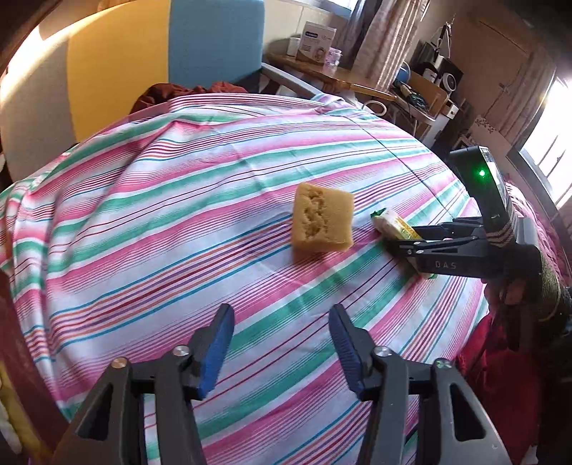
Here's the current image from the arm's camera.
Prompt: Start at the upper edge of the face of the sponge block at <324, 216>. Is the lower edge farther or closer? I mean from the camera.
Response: closer

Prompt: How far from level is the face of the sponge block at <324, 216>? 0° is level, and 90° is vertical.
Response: 12 degrees

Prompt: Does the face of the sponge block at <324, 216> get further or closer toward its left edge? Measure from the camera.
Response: closer

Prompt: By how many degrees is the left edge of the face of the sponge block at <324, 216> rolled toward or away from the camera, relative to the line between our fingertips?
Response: 2 degrees toward

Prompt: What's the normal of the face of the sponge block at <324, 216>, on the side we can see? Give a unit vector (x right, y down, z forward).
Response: x=0.07, y=-0.49, z=-0.87

